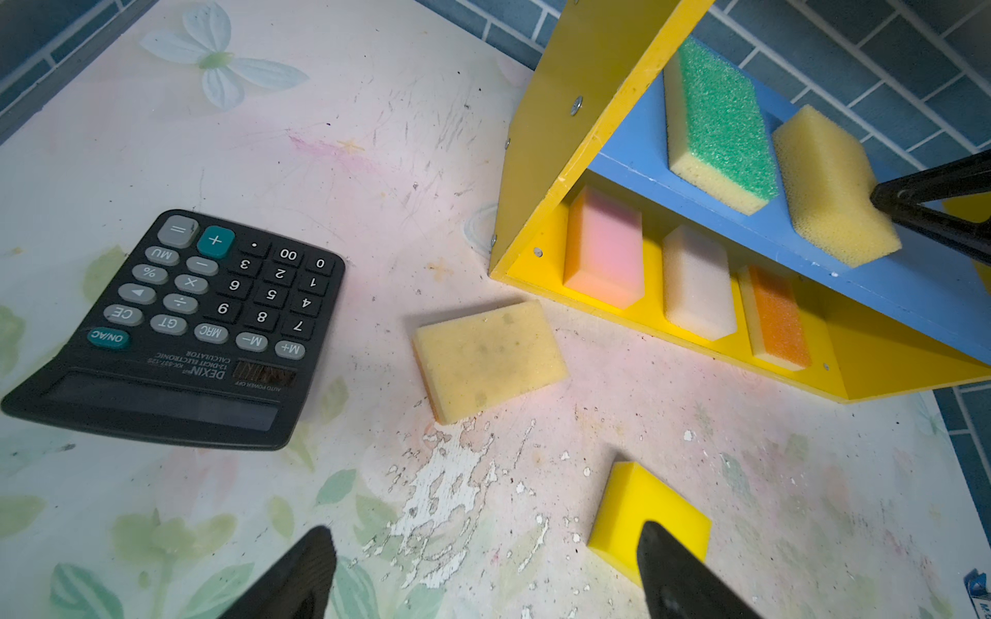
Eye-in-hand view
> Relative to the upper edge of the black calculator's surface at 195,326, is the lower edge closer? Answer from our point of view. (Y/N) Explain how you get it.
Normal (right, down, forward): [0.40, -0.53, -0.75]
Result: Y
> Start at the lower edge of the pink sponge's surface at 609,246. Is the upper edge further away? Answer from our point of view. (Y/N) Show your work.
Normal (right, down, forward): [0.34, -0.40, -0.85]
Result: Y
